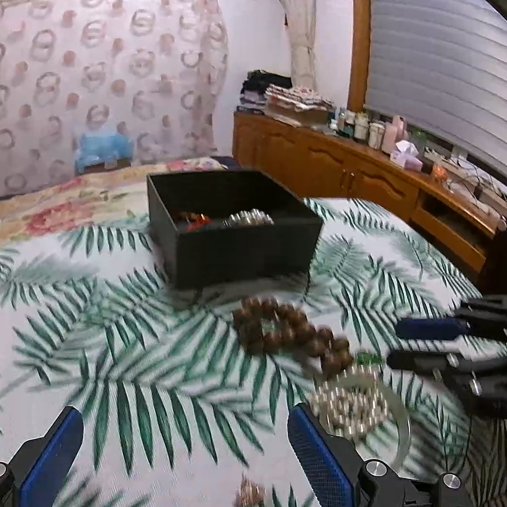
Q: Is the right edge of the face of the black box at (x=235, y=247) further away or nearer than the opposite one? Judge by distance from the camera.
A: further away
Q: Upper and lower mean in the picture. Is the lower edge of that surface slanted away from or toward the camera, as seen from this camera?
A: away
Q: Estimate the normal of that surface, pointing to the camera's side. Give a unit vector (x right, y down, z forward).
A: (0.41, 0.57, -0.71)
